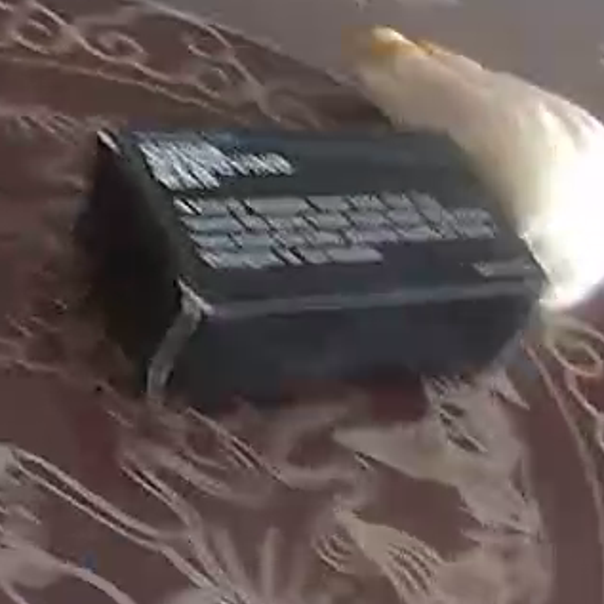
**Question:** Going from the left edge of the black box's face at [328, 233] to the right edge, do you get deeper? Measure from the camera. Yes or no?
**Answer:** yes

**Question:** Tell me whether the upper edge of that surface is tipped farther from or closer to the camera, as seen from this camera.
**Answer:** farther from the camera

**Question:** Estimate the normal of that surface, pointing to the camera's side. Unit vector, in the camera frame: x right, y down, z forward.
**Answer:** [0.35, -0.67, -0.65]

